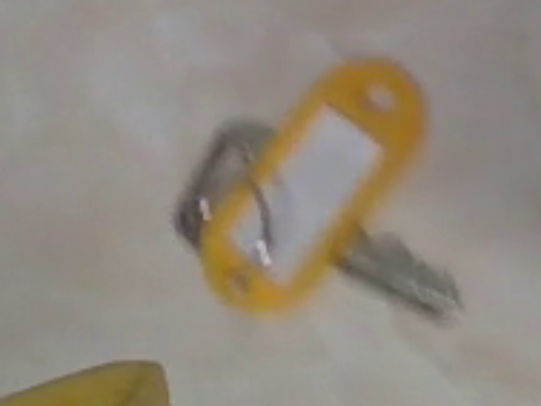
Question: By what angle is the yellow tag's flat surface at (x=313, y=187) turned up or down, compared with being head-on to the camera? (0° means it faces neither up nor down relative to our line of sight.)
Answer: up by 10°

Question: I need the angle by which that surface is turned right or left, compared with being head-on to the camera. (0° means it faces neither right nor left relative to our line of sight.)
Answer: left by 17°

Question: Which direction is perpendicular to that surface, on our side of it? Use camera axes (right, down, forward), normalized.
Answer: x=-0.33, y=-0.16, z=-0.93

